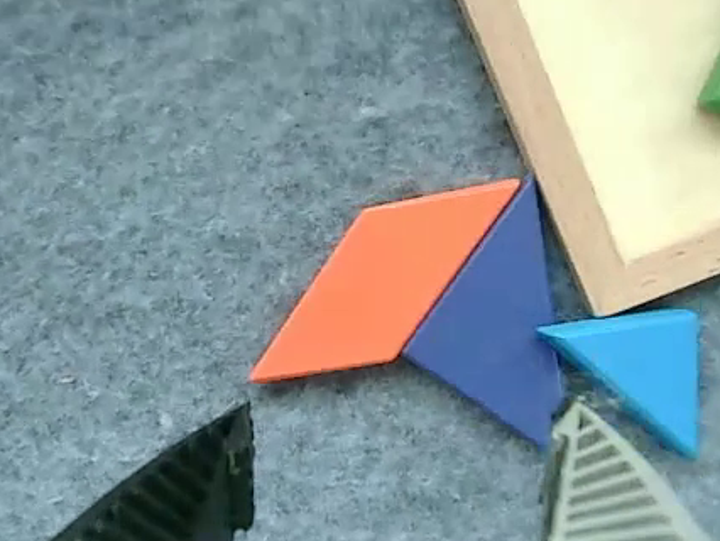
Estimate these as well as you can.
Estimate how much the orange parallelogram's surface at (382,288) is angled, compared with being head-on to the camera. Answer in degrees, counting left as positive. 6
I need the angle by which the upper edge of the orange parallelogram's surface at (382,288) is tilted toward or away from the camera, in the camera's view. toward the camera by 4°
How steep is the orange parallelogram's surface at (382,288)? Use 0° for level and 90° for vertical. 5°
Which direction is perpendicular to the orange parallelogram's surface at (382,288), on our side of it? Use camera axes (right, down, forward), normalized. (-0.13, 0.04, -0.99)
